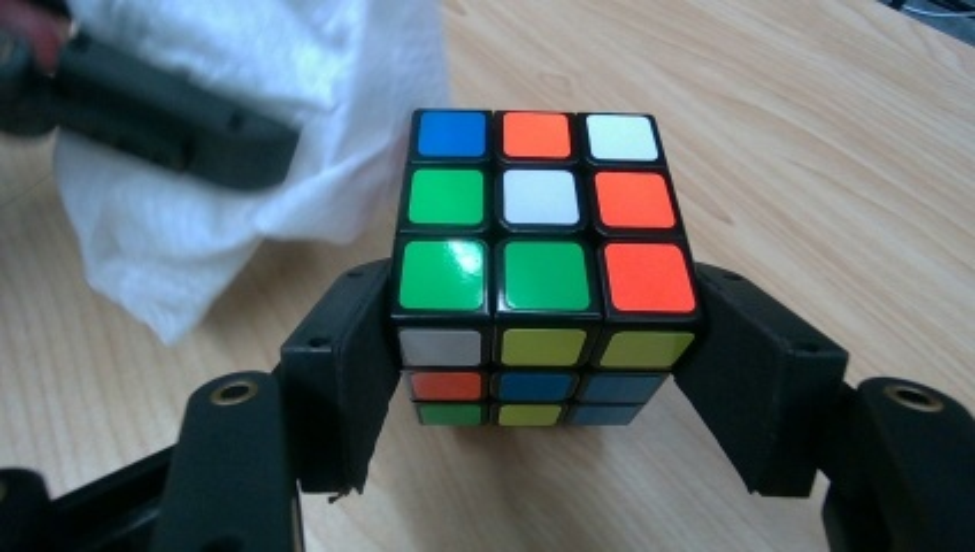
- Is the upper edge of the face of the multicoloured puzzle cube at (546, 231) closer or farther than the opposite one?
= Farther
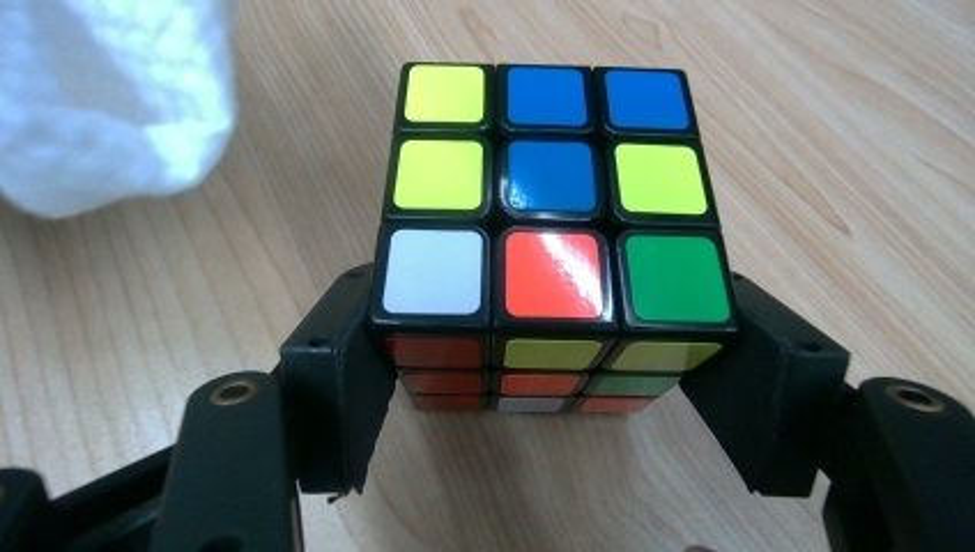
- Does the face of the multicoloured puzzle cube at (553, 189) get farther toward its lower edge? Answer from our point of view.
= Nope
